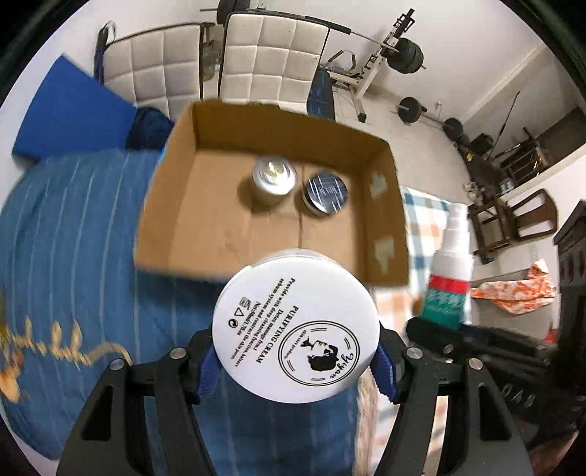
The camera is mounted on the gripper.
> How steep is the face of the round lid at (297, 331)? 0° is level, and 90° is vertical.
20 deg
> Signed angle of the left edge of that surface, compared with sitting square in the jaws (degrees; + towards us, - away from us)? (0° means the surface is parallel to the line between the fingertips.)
0
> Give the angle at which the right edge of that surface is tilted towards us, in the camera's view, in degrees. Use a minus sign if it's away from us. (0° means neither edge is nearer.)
-2
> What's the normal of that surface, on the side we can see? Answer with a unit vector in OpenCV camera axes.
(0.02, -0.07, -1.00)
